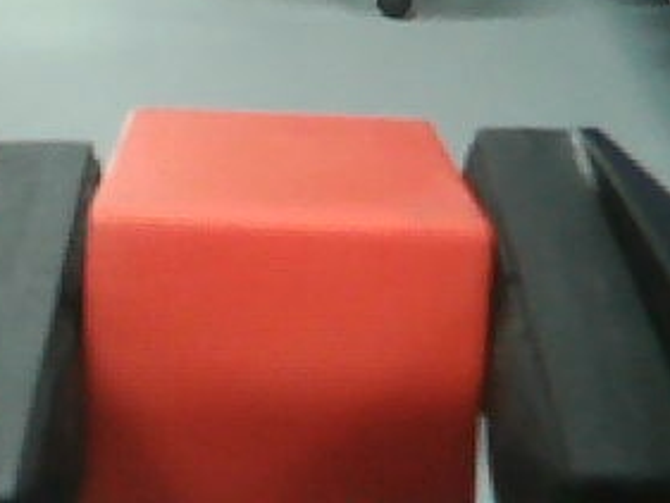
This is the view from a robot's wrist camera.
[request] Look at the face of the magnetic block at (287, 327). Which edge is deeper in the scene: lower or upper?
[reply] Lower.
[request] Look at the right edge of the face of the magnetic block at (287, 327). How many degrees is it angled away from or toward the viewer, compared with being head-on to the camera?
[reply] Away by 2 degrees.
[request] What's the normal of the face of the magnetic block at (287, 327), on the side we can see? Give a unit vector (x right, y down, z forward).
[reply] [0.06, 0.41, -0.91]
